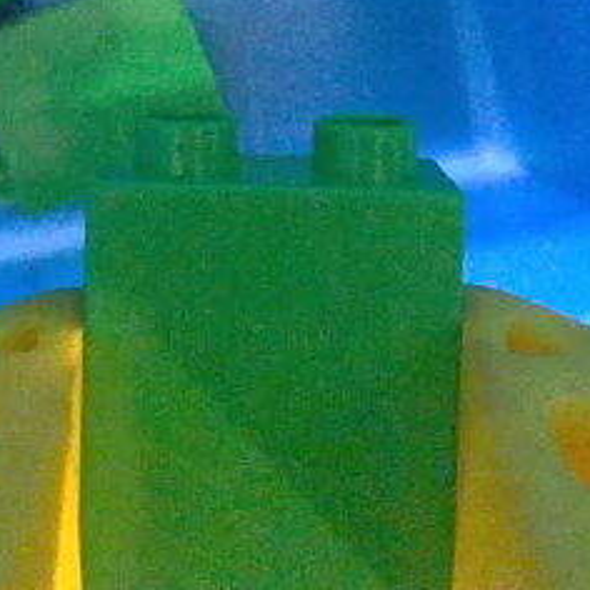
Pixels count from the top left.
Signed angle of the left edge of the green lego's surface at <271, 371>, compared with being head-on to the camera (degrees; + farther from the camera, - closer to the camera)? 0
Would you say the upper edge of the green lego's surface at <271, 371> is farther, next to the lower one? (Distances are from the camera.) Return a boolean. False
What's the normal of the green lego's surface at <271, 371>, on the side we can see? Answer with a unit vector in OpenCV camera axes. [0.03, 0.30, -0.95]
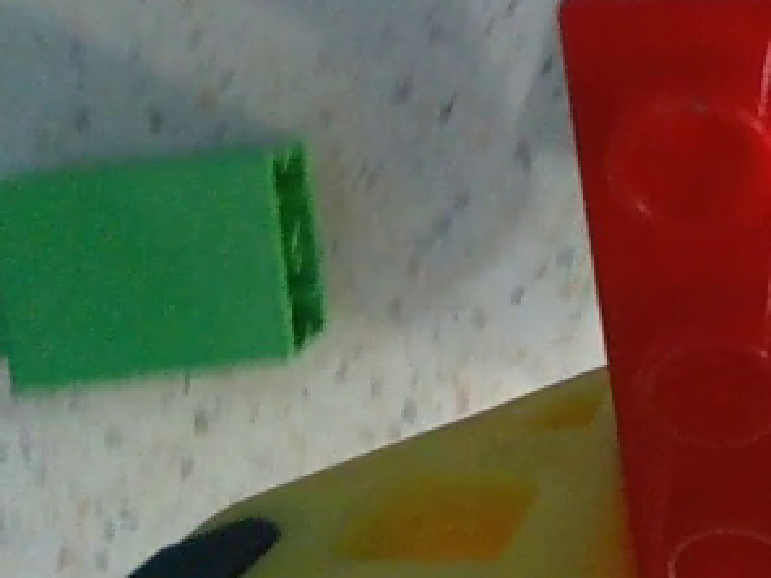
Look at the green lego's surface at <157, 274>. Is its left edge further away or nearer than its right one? Further away
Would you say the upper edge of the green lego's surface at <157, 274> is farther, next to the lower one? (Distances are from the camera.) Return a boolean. False
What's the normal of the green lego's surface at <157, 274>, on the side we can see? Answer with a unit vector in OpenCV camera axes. [-0.26, 0.26, -0.93]
